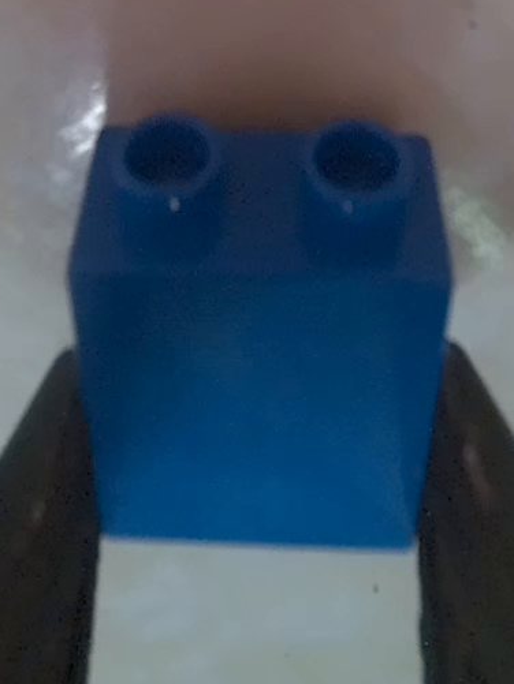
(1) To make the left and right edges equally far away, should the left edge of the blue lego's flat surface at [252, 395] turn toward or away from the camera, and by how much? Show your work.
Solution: Normal (right, down, forward): [-0.04, 0.76, -0.65]
Result: turn it toward the camera by 4 degrees
